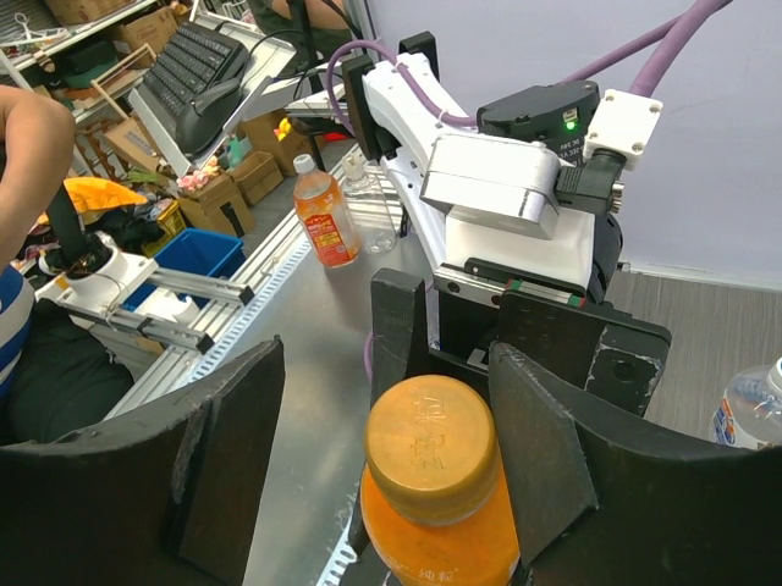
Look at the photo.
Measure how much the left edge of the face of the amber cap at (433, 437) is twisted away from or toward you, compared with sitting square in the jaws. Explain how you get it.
Normal (right, down, forward): (-0.20, -0.67, -0.71)
Line between the fingertips: (1.00, 0.01, 0.00)
Result: Away by 12 degrees
